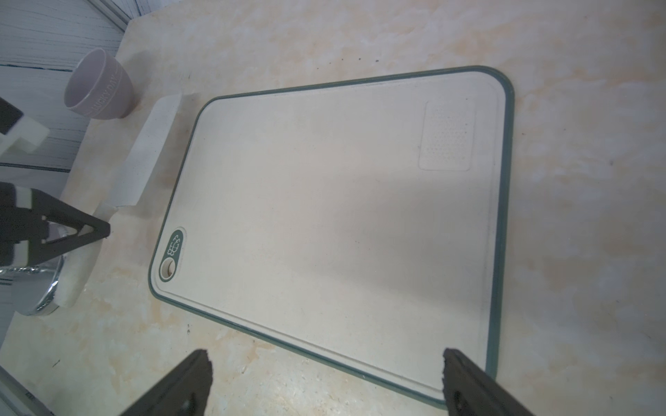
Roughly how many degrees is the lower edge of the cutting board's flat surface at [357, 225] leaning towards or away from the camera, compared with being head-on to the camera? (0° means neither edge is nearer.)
12 degrees towards
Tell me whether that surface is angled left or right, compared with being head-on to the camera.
left
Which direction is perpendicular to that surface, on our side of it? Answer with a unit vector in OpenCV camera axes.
(-0.33, -0.27, -0.91)
